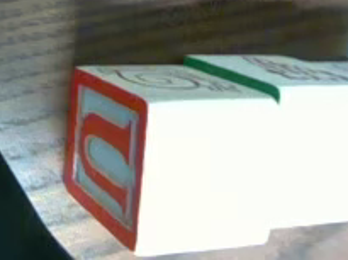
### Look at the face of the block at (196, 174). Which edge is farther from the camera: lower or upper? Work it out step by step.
Normal (right, down, forward): (0.56, 0.33, -0.76)
Result: lower

